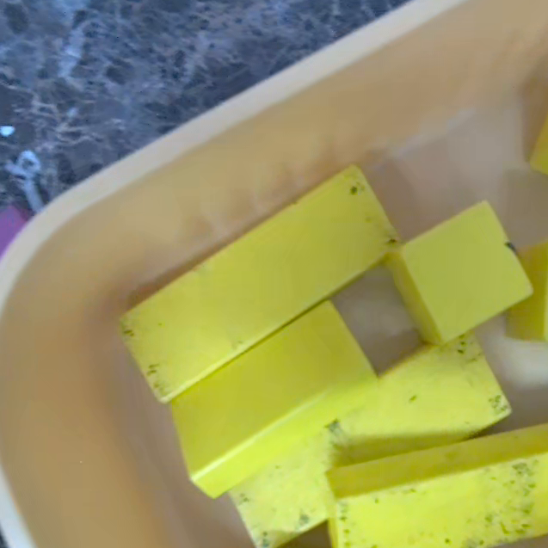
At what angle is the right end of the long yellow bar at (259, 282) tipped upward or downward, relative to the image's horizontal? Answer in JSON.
{"direction": "up", "degrees": 34}
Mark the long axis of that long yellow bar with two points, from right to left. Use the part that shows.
(379, 202) and (136, 365)
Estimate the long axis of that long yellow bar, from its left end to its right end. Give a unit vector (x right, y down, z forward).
(0.85, -0.53, 0.02)
